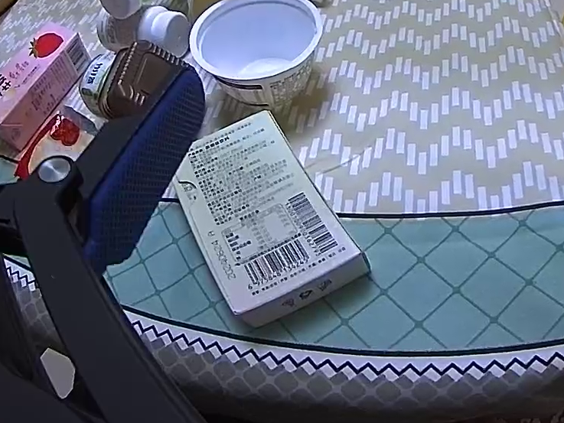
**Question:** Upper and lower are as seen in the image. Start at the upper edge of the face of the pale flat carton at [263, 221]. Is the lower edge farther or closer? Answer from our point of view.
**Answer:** closer

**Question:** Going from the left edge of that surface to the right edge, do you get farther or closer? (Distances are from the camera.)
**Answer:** closer

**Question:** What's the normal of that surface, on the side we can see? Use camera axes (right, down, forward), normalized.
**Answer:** (-0.29, -0.43, -0.86)

